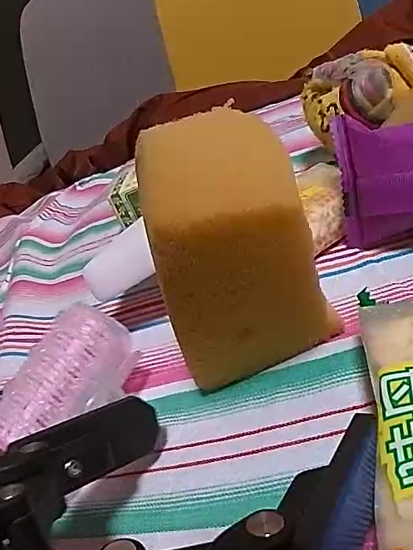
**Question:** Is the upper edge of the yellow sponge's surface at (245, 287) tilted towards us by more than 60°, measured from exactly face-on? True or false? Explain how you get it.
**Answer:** Normal (right, down, forward): (0.15, 0.72, -0.68)
Result: False.

